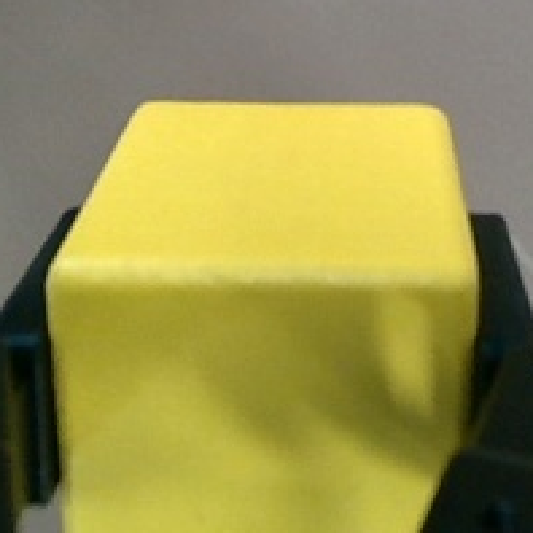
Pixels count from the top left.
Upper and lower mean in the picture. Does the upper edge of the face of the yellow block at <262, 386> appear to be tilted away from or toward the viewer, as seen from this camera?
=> toward
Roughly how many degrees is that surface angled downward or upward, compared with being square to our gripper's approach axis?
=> up by 3 degrees
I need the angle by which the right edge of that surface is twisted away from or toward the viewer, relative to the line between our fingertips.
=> toward by 2 degrees
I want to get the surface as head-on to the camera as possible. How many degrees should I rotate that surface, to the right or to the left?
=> turn it right by 7 degrees
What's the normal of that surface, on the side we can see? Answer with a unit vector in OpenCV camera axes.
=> (-0.11, 0.40, -0.91)
